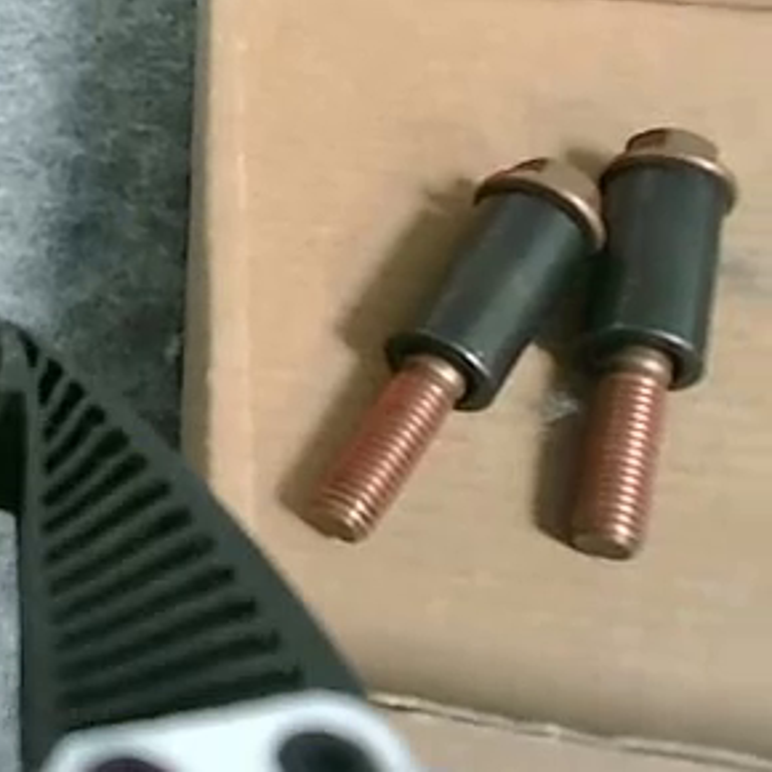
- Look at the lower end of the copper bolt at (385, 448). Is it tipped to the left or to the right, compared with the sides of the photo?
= left
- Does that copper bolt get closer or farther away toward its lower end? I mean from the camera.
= closer
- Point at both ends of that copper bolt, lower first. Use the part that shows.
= (326, 534) and (444, 362)
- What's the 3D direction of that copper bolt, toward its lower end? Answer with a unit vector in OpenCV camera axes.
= [-0.51, 0.73, -0.45]
